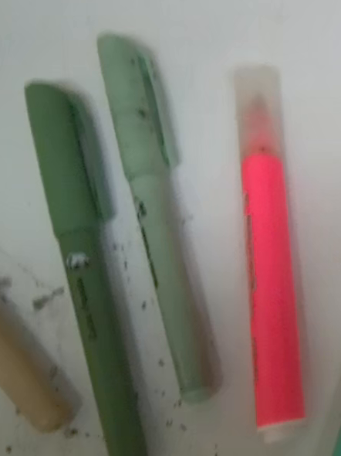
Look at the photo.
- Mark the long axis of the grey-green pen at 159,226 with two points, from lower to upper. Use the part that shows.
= 197,402 and 118,33
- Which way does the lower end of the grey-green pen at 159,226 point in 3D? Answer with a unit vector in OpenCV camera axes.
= [0.17, 0.92, -0.35]
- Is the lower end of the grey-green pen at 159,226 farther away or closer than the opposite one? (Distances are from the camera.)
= closer
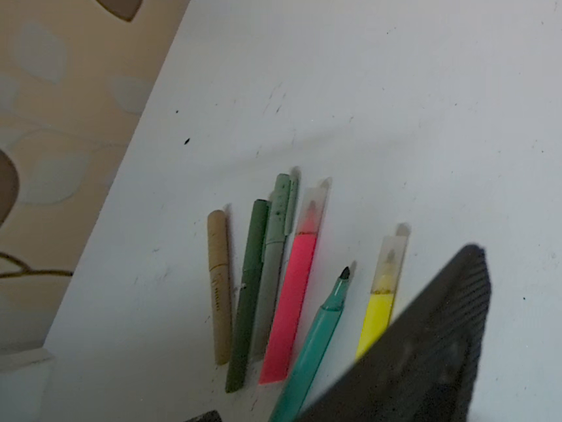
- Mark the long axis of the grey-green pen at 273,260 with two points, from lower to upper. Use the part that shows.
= 256,359 and 287,173
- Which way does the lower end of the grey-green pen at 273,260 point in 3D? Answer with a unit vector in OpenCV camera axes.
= [-0.04, 0.98, -0.19]
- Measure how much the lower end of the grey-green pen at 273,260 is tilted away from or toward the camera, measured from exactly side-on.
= 7° toward
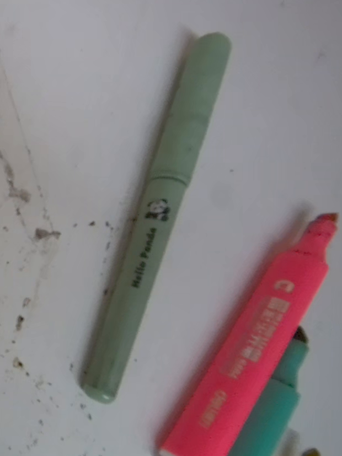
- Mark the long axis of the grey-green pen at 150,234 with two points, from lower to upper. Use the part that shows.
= 95,400 and 218,33
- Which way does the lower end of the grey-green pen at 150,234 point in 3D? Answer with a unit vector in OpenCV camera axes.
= [-0.23, 0.91, -0.35]
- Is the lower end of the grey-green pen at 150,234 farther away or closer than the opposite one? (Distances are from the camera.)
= closer
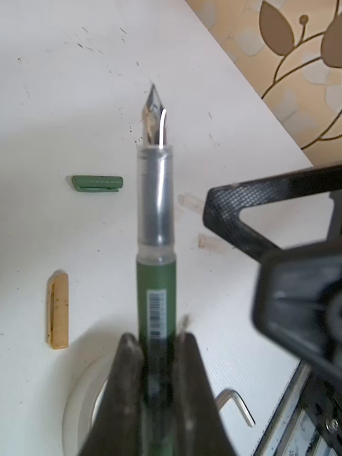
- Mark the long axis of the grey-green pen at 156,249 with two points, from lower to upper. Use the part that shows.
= 156,455 and 156,86
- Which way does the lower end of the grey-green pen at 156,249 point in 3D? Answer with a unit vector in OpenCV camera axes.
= [0.00, 0.99, 0.11]
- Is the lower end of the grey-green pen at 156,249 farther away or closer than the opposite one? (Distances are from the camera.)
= farther away
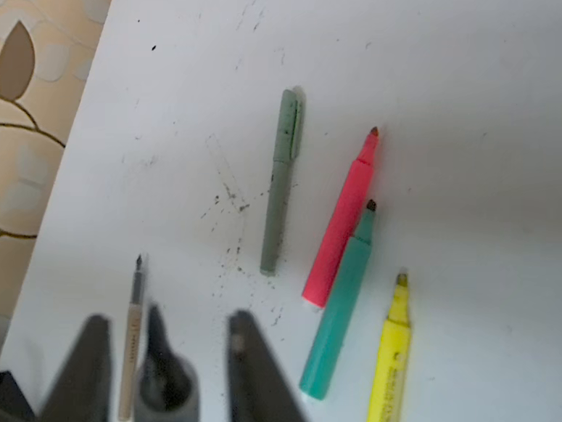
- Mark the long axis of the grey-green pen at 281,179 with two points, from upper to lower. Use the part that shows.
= 294,88 and 267,275
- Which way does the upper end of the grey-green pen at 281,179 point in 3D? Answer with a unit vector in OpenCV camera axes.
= [0.18, -0.98, 0.12]
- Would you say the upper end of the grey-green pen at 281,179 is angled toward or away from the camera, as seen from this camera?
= away
